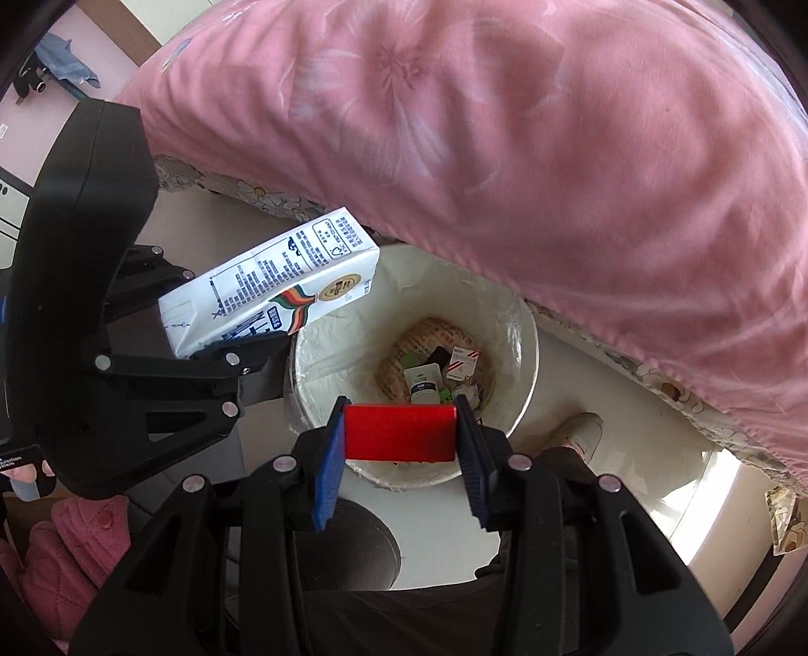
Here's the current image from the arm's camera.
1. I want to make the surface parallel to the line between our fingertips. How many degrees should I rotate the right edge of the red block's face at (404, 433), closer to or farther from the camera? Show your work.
Normal (right, down, forward): x=-0.03, y=-0.03, z=-1.00
Line between the fingertips: x=1.00, y=0.00, z=0.01
Result: turn it farther from the camera by 3 degrees
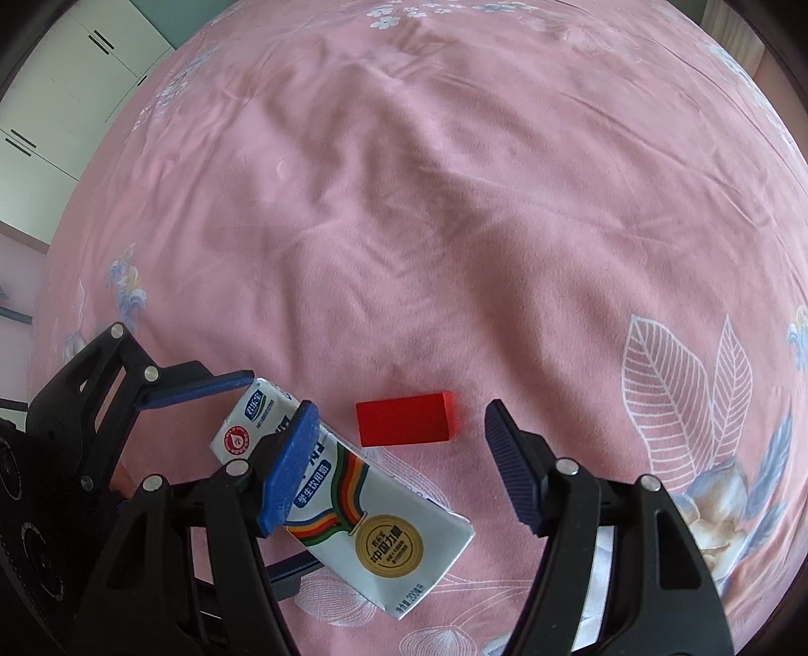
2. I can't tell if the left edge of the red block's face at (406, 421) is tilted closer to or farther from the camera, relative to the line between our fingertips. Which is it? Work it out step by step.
Normal (right, down, forward): x=-0.23, y=-0.19, z=-0.96
Line between the fingertips: x=1.00, y=0.00, z=0.01
Result: farther from the camera
